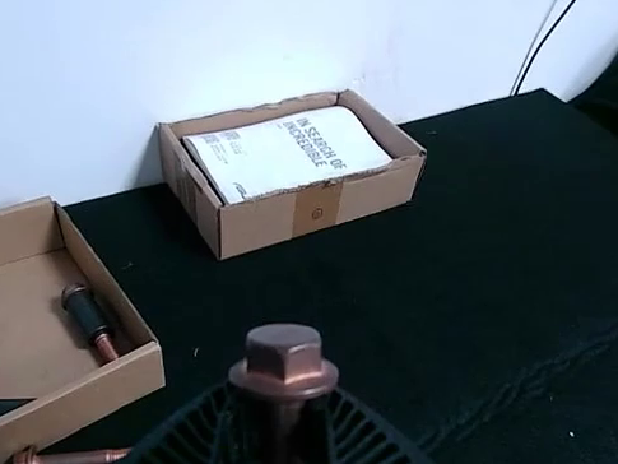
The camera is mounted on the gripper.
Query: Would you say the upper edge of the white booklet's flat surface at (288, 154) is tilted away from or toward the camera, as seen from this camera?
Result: Away.
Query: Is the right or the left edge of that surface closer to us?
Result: Left.
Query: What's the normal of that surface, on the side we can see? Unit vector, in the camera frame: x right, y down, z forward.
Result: [0.12, -0.73, -0.67]
